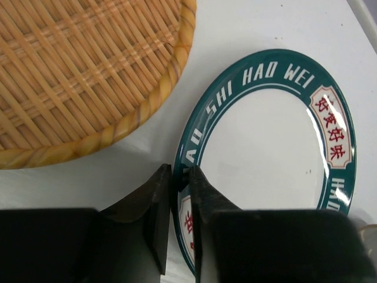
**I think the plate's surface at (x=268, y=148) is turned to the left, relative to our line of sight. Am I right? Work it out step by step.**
Normal (right, down, forward): (0.43, 0.08, -0.90)
Result: no

